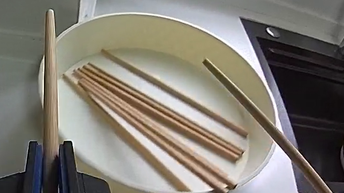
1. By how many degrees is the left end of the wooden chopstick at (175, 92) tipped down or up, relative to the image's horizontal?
30° up
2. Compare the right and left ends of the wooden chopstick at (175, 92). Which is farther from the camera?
left
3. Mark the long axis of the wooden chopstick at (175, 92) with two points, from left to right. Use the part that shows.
(101, 51) and (247, 135)
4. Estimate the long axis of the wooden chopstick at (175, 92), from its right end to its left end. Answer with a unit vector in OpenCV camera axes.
[-0.84, -0.48, 0.23]
